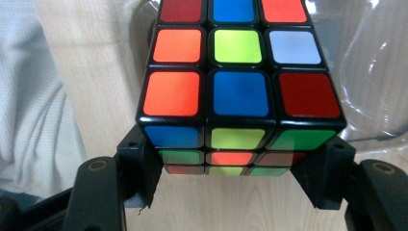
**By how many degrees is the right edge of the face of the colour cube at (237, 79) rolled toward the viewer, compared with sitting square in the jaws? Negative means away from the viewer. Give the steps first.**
Normal (right, down, forward): x=0.00, y=-0.39, z=-0.92
Line between the fingertips: x=1.00, y=0.01, z=0.01
Result: 1

